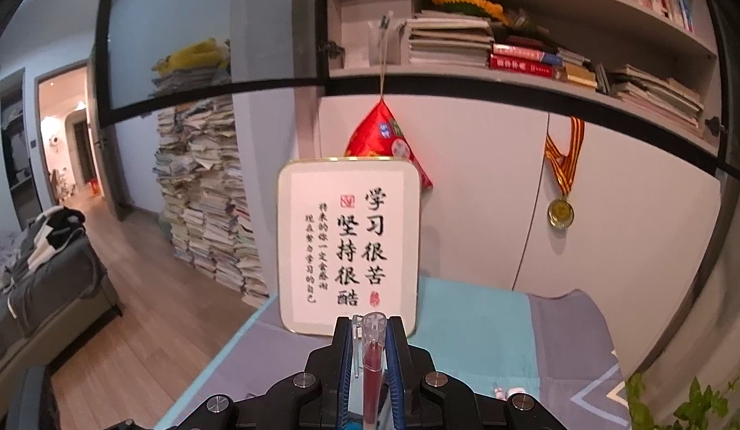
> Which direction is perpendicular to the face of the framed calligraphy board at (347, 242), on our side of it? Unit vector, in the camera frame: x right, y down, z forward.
x=-0.07, y=-0.02, z=-1.00
